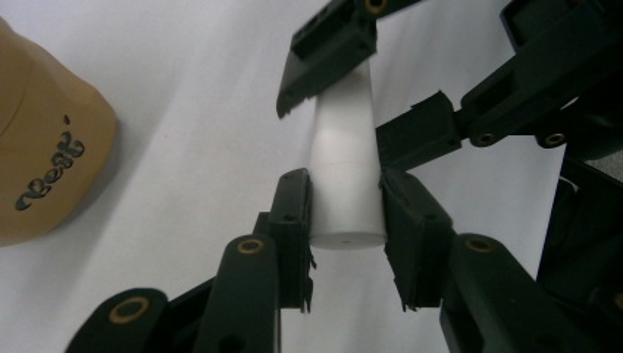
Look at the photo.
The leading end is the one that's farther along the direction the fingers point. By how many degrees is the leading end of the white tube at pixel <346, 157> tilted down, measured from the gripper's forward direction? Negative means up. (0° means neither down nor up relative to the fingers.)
-47
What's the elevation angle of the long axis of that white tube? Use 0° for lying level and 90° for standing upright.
14 degrees.
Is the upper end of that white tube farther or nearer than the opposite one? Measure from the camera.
Farther.
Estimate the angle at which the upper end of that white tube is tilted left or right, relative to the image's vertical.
Left by 1 degree.
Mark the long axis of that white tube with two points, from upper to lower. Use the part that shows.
<344, 61> and <347, 249>
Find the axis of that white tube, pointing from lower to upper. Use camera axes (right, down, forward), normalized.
x=0.04, y=-0.90, z=0.43
